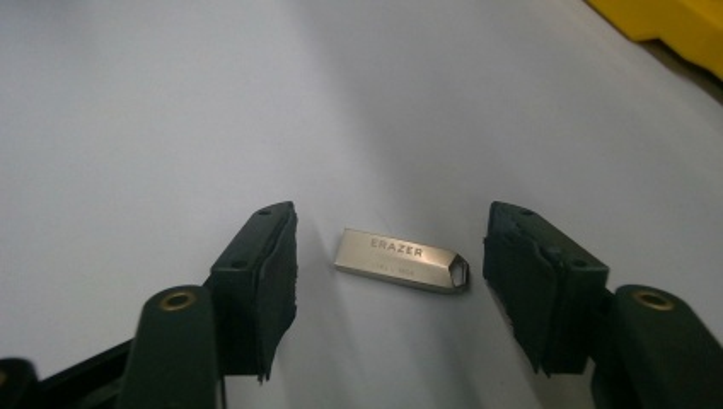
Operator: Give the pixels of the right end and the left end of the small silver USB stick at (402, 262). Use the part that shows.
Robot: (469, 279) and (337, 247)
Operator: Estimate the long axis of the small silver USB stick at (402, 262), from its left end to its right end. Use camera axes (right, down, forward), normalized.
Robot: [0.97, 0.22, -0.14]
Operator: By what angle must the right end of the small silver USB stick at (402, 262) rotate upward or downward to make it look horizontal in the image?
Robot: Turn it 14° upward
